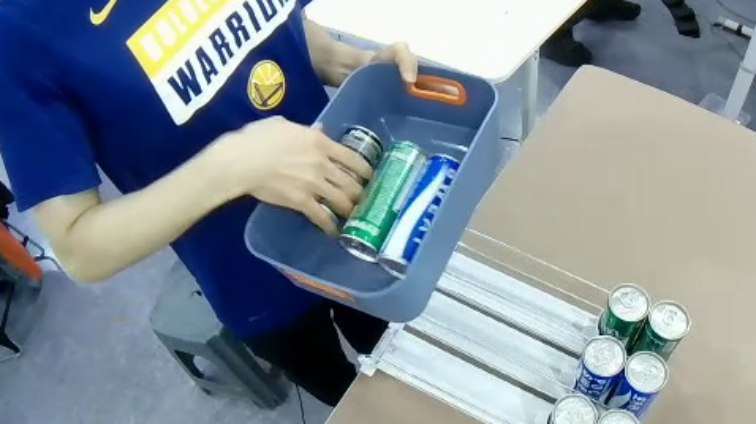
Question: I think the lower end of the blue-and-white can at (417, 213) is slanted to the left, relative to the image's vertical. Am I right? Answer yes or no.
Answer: yes

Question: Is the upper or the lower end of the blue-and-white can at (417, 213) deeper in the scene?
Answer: the upper end

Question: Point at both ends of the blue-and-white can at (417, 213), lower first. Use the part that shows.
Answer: (387, 272) and (447, 156)

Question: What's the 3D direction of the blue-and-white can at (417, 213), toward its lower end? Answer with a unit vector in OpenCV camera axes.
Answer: x=-0.43, y=0.79, z=-0.44

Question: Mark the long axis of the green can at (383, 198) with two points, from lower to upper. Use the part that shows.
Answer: (353, 254) and (414, 143)

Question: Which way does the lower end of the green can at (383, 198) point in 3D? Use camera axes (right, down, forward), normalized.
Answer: x=-0.42, y=0.80, z=-0.43

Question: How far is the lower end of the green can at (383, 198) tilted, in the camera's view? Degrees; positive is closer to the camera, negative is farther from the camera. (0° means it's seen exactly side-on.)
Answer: 27

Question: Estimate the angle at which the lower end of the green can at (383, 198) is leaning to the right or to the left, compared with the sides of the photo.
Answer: 28 degrees to the left

